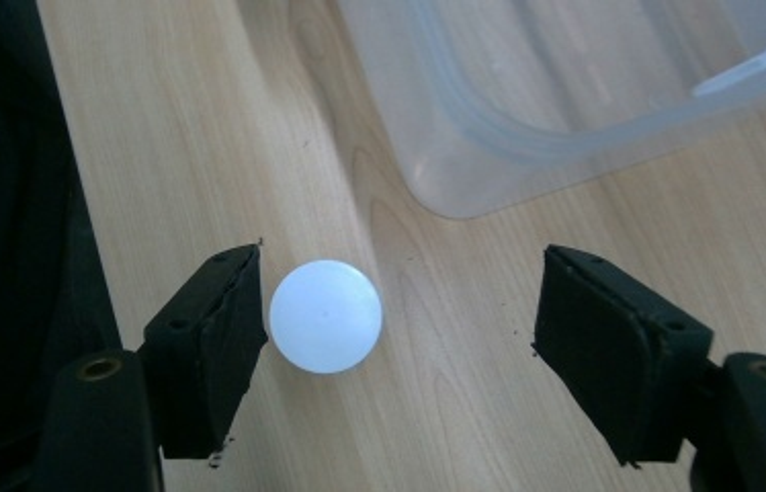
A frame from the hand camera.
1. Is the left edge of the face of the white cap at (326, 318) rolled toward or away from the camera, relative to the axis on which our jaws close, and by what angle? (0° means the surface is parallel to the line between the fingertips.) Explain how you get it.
Normal (right, down, forward): [0.06, -0.22, -0.97]
Line between the fingertips: [1.00, 0.01, 0.05]
Result: 0°
